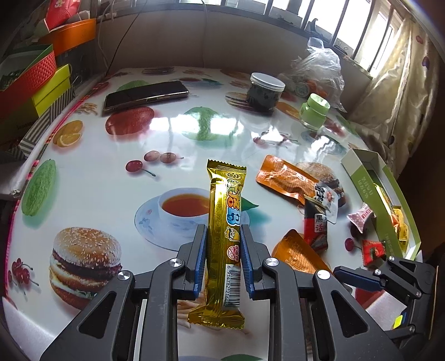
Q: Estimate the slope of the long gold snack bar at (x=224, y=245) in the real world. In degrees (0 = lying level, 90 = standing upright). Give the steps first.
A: Ends: upper (x=227, y=160); lower (x=221, y=328)
Axis, lower to upper (right, down, forward): [0.03, -0.84, 0.55]
Up: [0.18, -0.59, -0.79]
Result: 4°
